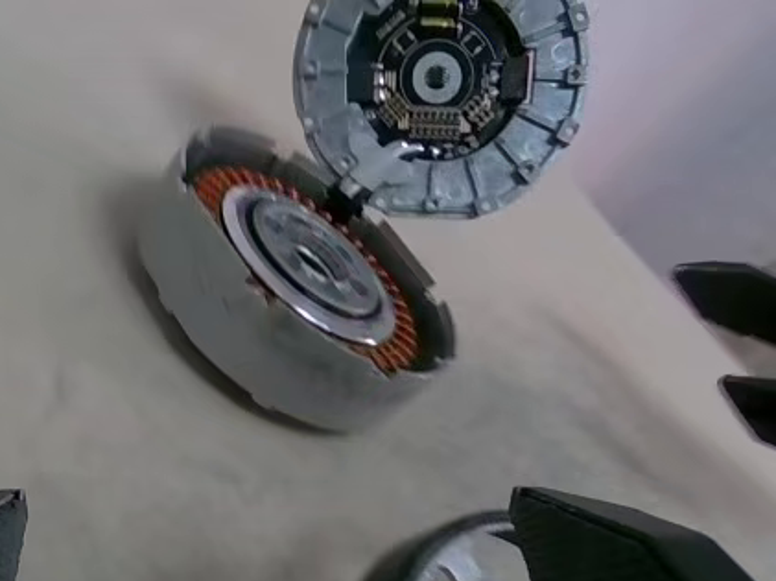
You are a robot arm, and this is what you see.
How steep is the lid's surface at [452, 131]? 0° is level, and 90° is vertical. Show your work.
Normal (right, down, forward): (-0.11, 0.18, -0.98)
Up: (0.62, -0.70, -0.35)
Result: 81°.
